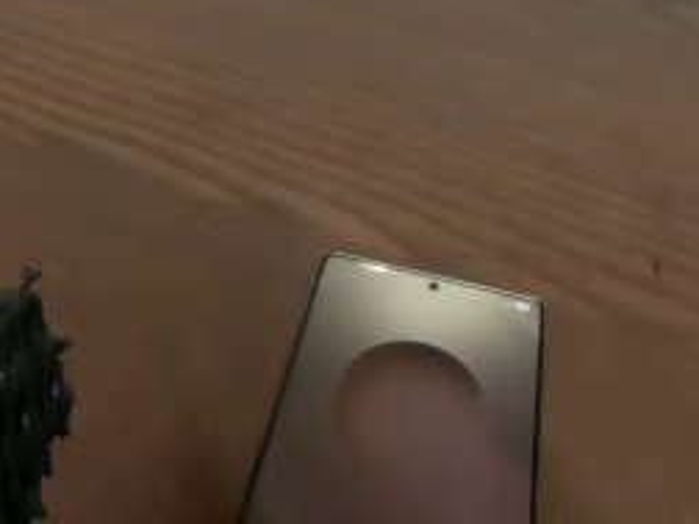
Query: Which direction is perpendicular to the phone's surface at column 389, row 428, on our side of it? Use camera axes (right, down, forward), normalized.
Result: [0.15, -0.65, -0.74]
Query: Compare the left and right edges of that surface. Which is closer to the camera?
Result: the left edge
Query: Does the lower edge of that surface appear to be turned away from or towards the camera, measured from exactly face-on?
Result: towards the camera
